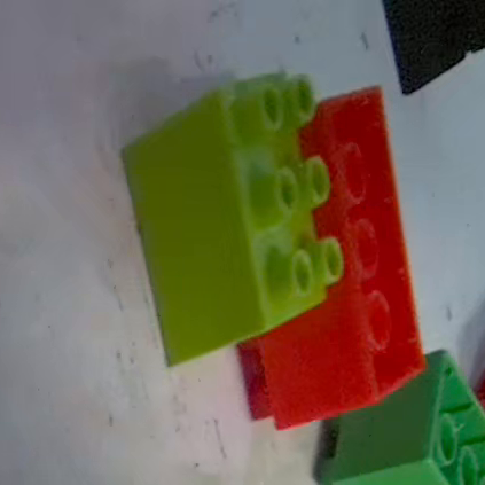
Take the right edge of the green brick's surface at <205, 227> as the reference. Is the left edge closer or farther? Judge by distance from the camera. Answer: Farther
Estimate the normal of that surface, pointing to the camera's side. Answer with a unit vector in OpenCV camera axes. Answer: (-0.29, 0.09, -0.95)
